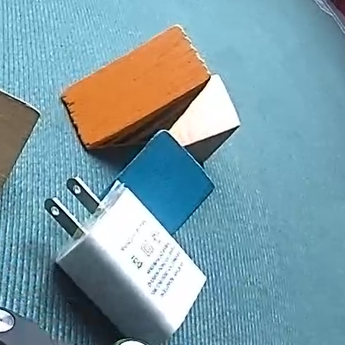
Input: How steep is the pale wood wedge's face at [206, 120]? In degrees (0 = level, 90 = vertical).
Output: 42°
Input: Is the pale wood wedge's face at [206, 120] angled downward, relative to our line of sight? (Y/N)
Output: N
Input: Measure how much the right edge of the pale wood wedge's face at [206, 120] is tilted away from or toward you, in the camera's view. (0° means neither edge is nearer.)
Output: Toward me by 2°
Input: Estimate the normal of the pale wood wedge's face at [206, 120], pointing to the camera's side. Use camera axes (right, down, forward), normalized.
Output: (-0.08, -0.45, -0.89)
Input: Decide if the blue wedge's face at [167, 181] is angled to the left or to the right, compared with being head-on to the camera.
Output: To the right
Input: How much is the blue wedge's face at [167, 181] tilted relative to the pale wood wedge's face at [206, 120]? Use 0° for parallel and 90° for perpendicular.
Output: 27°
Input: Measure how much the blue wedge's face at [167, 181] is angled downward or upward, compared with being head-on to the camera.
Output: Upward by 2°
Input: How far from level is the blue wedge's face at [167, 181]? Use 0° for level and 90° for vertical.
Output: 43°
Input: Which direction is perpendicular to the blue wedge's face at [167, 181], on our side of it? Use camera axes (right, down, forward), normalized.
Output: (0.17, -0.06, -0.98)
